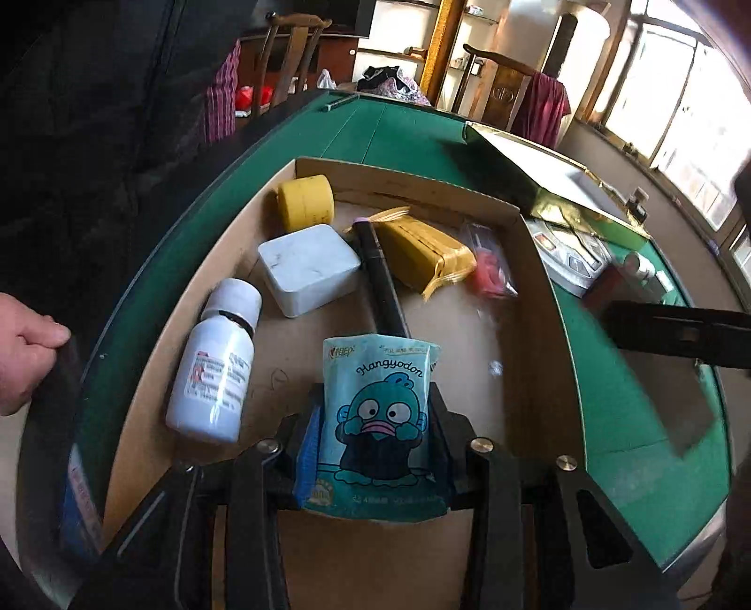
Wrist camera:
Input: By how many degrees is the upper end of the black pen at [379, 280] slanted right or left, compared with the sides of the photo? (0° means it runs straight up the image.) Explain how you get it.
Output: Ends: upper [360, 219]; lower [397, 342]
Result: 17 deg left.
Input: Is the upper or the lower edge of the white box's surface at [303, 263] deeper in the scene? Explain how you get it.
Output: Normal (right, down, forward): (0.14, -0.60, -0.79)
Result: Upper.
